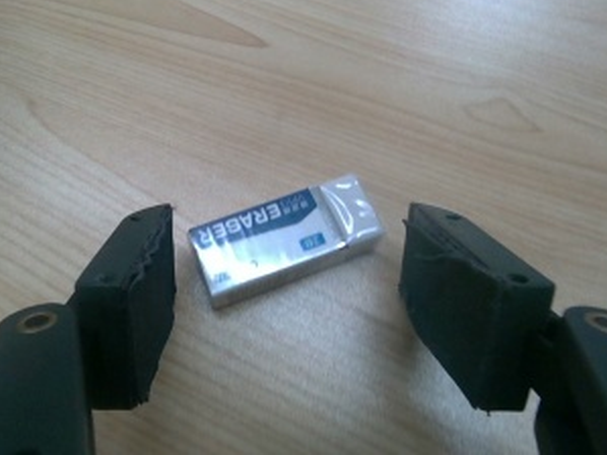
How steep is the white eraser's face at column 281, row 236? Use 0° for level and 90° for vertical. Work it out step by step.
Normal (right, down, forward): [0.09, -0.38, -0.92]
Up: [0.09, -0.38, -0.92]
Result: 0°.
